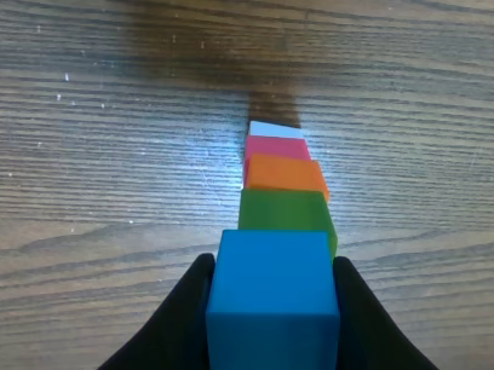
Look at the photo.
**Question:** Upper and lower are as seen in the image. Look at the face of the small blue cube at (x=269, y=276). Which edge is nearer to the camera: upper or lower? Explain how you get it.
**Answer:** Normal (right, down, forward): [-0.02, -0.85, -0.53]
Result: lower

